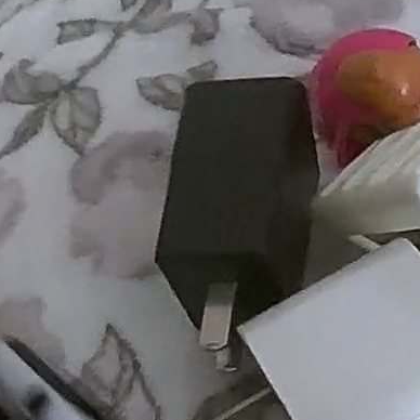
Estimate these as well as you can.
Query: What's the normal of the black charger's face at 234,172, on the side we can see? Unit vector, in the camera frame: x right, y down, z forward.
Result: [-0.24, -0.55, -0.80]
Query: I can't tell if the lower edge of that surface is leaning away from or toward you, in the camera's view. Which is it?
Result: toward
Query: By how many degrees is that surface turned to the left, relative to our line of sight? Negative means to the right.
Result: 15
